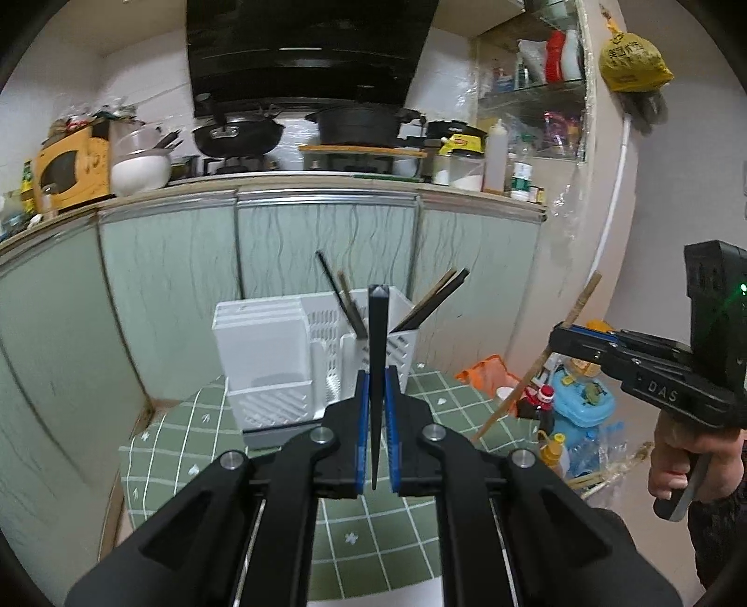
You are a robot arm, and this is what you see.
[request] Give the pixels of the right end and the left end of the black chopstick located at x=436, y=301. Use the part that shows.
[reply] x=468, y=269 and x=403, y=333
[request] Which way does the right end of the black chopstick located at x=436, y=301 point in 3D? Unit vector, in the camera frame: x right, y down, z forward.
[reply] [0.58, -0.65, -0.49]
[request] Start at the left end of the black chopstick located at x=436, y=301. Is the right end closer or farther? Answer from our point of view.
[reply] closer
